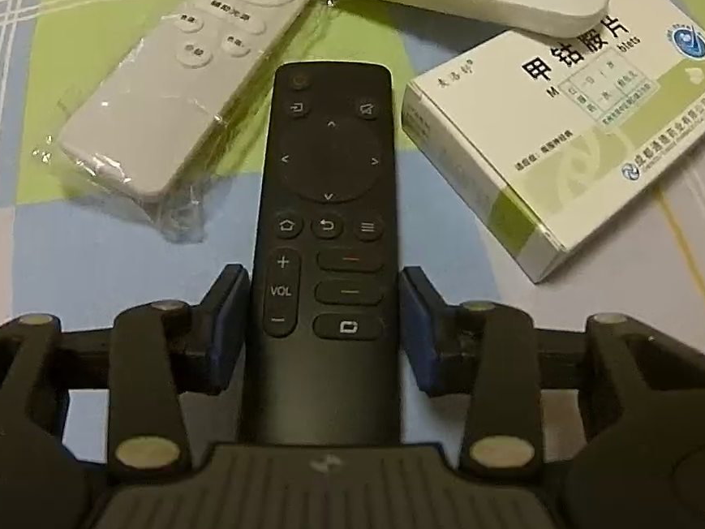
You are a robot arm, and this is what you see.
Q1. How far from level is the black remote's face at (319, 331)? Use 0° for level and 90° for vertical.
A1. 1°.

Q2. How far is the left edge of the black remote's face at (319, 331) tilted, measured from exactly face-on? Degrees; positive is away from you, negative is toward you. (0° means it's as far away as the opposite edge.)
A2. 0

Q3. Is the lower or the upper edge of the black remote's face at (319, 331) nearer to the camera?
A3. The lower edge.

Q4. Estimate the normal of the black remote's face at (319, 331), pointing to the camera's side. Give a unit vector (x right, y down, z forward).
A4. (0.04, -0.39, -0.92)

